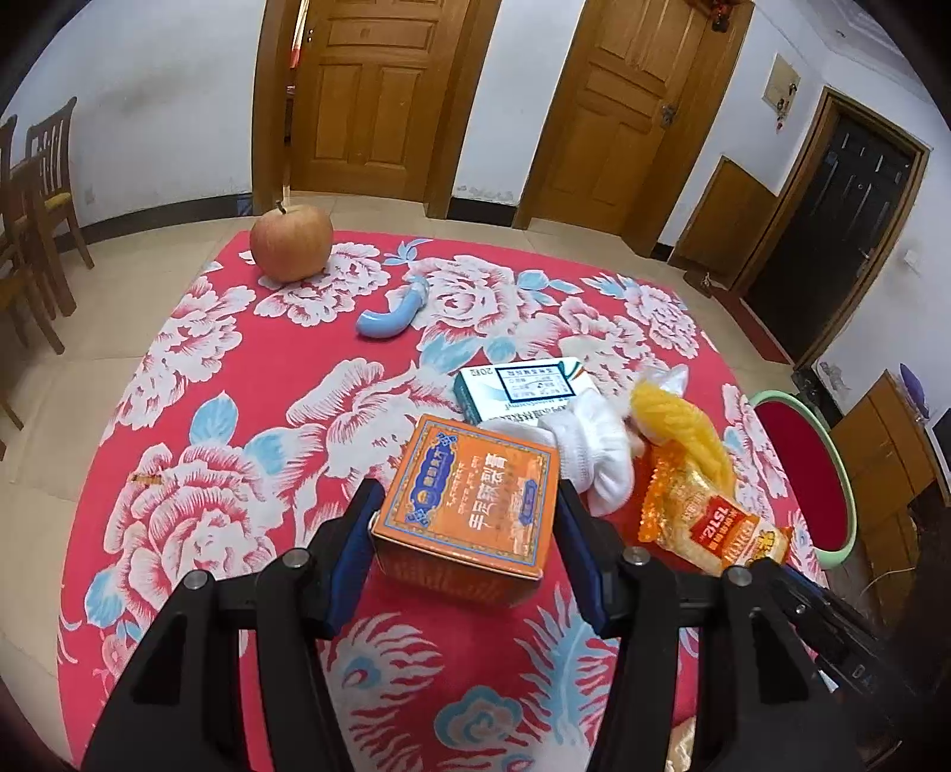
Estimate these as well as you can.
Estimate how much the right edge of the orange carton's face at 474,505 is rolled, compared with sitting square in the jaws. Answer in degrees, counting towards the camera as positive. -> -7
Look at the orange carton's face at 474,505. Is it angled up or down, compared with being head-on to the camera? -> up
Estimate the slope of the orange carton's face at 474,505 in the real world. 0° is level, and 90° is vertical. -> 6°
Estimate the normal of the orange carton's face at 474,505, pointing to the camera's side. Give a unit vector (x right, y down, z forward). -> x=0.15, y=-0.61, z=-0.78
